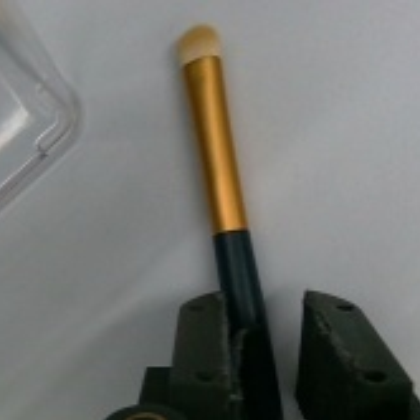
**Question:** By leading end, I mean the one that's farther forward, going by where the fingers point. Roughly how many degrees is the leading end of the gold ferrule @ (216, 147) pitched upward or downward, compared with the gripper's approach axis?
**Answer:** 69° upward

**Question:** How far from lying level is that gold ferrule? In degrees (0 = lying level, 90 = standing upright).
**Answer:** 1°

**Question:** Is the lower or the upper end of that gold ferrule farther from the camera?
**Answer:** the upper end

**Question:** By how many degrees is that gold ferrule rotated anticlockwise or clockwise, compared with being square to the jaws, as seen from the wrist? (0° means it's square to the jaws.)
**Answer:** 11° anticlockwise

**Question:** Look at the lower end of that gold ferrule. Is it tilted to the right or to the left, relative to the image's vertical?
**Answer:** to the right

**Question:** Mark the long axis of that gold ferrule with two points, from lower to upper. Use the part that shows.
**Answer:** (231, 231) and (200, 58)

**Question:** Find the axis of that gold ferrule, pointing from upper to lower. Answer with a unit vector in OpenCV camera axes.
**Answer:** x=0.17, y=0.96, z=-0.21

